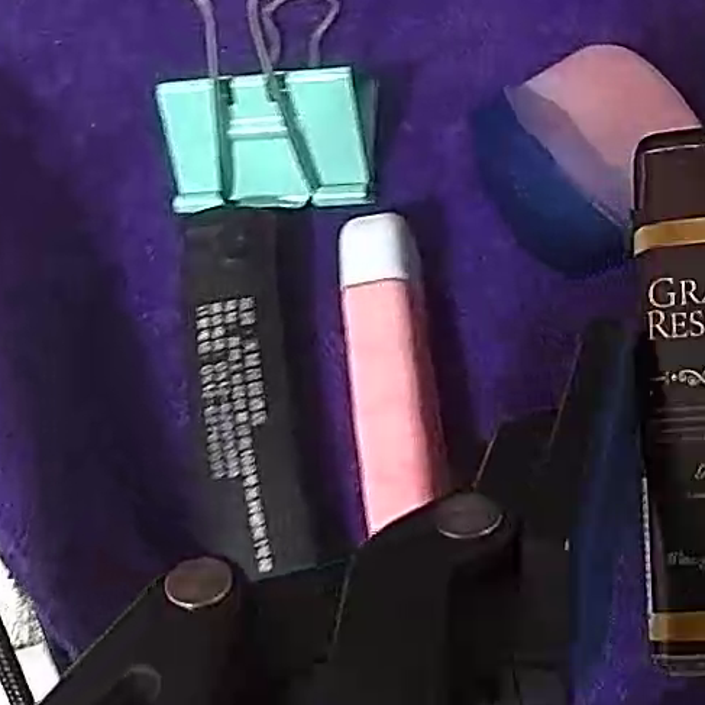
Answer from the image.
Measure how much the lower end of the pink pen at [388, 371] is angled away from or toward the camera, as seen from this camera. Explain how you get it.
Ends: lower [413, 528]; upper [371, 213]
Axis, upper to lower (right, down, forward): (0.09, 0.96, -0.28)
Result: toward the camera by 15°

